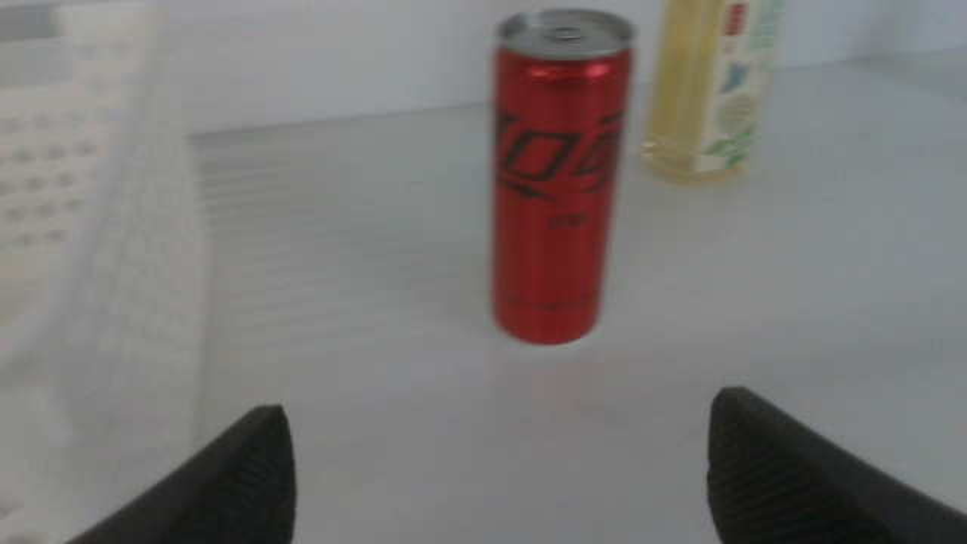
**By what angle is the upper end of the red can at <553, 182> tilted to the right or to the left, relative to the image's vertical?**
5 deg right

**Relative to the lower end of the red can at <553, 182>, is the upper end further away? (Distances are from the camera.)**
nope

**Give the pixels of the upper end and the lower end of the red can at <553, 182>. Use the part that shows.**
<569, 8> and <538, 344>

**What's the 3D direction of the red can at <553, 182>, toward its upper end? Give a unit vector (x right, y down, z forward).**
[0.01, -0.77, -0.63]

